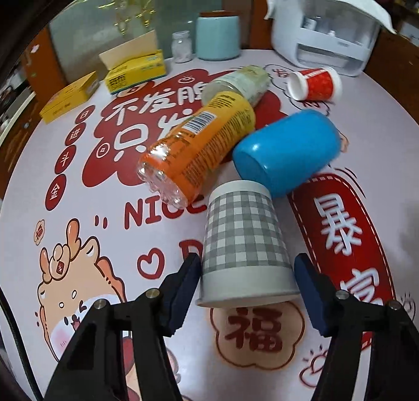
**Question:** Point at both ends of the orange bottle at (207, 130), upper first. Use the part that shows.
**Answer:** (261, 67) and (162, 200)

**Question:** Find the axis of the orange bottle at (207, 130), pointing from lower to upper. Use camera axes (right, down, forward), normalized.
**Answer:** [0.42, -0.83, 0.37]

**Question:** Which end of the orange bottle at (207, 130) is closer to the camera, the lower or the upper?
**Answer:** The lower end.

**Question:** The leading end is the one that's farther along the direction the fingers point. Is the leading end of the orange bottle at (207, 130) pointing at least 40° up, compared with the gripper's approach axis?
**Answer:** Yes.

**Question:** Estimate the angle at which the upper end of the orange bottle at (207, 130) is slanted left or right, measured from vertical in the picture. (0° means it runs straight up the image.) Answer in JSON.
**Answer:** {"direction": "right", "degrees": 37}

